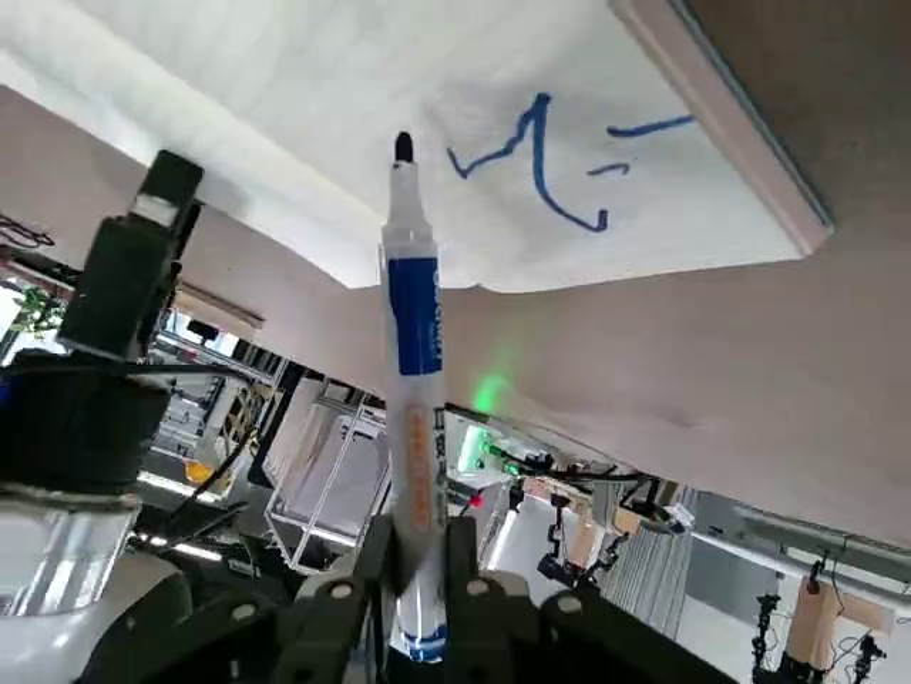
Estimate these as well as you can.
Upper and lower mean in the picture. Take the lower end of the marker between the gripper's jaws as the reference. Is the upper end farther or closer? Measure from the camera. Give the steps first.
Ends: upper (403, 133); lower (427, 660)
Axis, lower to upper (right, down, forward): [-0.03, -0.99, -0.17]
Result: closer
